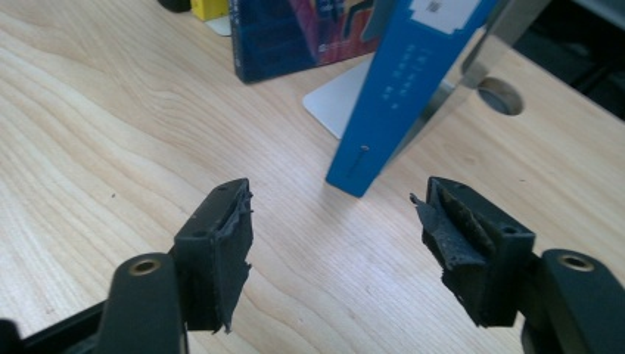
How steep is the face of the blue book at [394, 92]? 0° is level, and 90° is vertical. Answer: 90°
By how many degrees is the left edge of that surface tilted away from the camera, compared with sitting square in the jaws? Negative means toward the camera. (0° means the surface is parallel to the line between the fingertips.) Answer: 25
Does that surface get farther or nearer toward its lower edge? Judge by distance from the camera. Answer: farther
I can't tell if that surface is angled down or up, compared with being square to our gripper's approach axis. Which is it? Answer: down
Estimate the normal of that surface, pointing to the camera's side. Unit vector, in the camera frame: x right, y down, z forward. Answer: x=-0.42, y=0.74, z=-0.53
